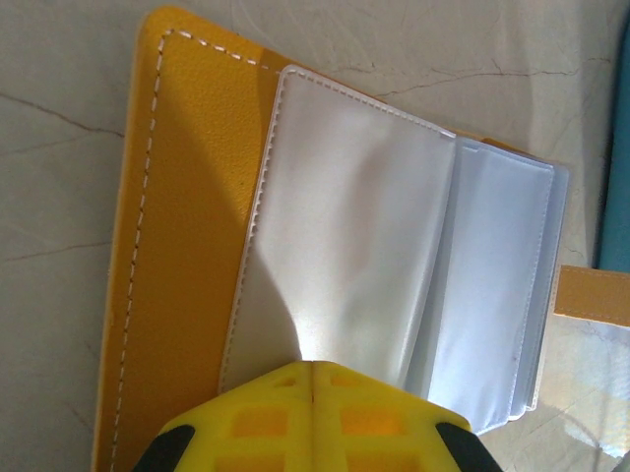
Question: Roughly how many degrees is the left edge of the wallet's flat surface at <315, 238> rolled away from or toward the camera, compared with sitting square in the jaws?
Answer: 31° toward the camera

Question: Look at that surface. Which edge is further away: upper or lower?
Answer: the lower edge

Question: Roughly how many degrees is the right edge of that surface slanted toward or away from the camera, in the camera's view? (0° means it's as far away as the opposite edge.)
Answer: 33° away from the camera

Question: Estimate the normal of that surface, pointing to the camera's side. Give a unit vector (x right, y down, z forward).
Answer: [0.53, 0.17, -0.83]

